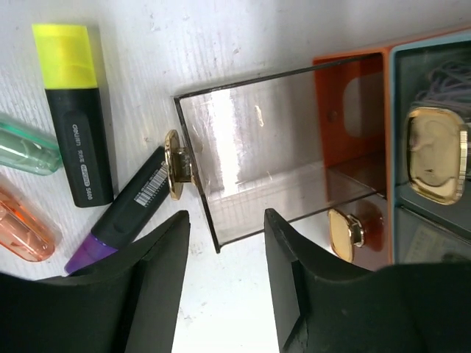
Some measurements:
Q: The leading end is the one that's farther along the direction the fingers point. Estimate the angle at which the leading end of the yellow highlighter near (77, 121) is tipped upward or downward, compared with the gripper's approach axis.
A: Up by 62 degrees
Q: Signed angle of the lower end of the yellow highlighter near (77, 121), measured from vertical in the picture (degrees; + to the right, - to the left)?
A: 13
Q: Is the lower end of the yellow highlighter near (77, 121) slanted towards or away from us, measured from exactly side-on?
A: Away
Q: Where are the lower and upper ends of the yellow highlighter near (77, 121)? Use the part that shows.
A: (96, 205) and (55, 24)
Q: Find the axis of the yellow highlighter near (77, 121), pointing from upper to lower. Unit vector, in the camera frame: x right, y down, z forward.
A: (0.03, 0.93, 0.36)
